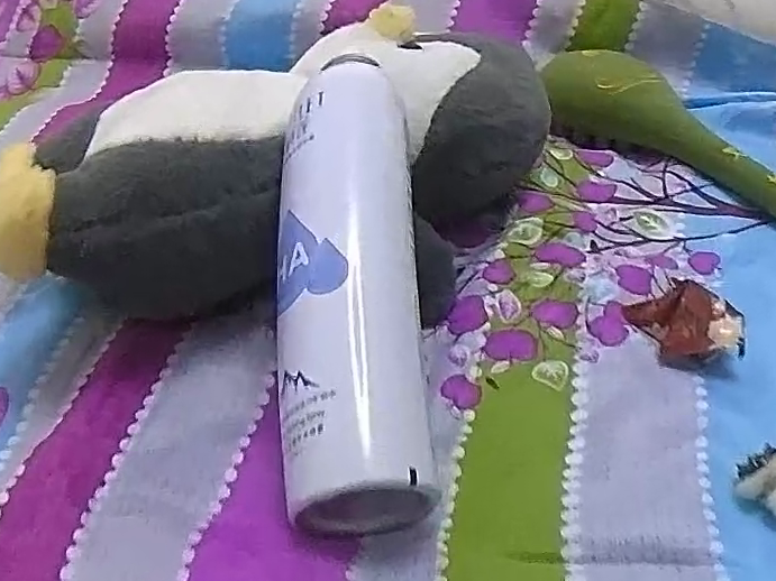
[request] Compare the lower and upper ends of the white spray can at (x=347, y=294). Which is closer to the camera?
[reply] lower
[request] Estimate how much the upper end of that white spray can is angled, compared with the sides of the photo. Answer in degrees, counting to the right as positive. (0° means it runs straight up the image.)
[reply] -2
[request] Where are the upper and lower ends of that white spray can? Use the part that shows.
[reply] (x=353, y=55) and (x=367, y=533)
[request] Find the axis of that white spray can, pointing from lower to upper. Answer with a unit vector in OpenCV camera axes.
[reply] (-0.07, -0.83, 0.55)
